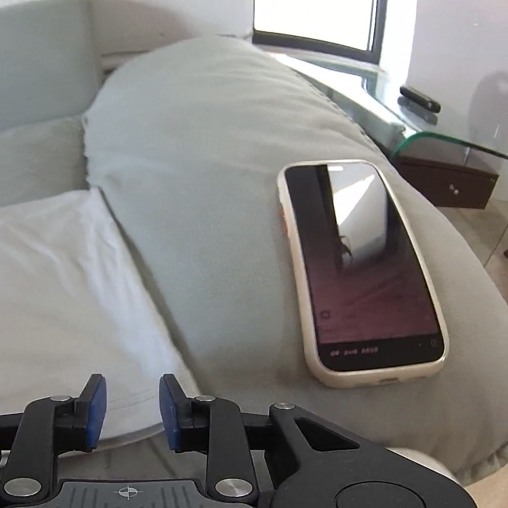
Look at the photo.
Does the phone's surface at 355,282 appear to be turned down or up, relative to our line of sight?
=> up
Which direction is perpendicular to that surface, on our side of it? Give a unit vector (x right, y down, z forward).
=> (-0.08, -0.63, -0.77)
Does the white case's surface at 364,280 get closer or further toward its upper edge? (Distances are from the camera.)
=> further
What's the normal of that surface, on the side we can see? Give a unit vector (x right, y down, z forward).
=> (-0.08, -0.63, -0.77)
